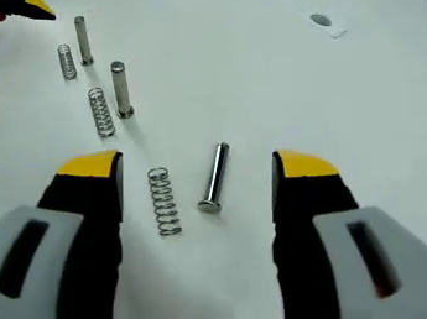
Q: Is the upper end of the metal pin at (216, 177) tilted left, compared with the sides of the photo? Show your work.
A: Ends: upper (223, 142); lower (208, 212)
Result: No
